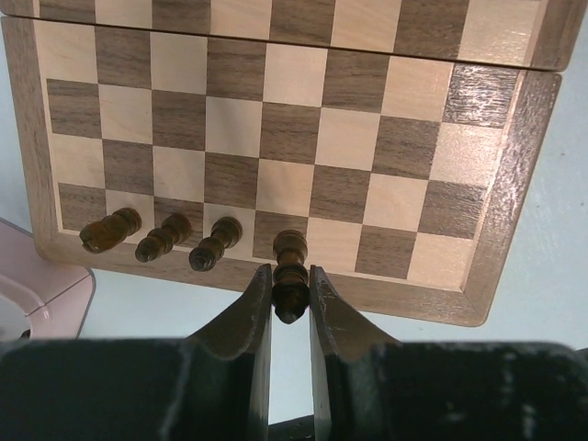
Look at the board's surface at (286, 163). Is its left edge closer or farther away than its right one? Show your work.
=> Normal (right, down, forward): [-0.12, 0.30, -0.95]
Result: Farther away.
